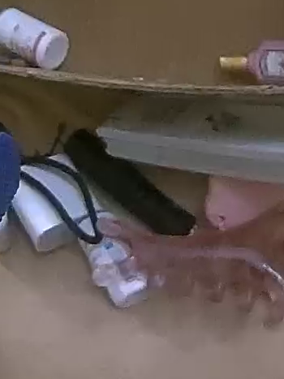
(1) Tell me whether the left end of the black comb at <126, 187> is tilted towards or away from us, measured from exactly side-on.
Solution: away from us
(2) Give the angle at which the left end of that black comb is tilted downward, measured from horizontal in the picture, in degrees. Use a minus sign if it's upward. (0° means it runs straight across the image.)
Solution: -39
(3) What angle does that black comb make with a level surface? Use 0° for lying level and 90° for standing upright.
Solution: 2°
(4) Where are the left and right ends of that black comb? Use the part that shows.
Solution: <66, 136> and <189, 236>
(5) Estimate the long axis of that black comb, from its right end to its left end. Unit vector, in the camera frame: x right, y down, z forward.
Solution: [-0.72, -0.58, 0.38]
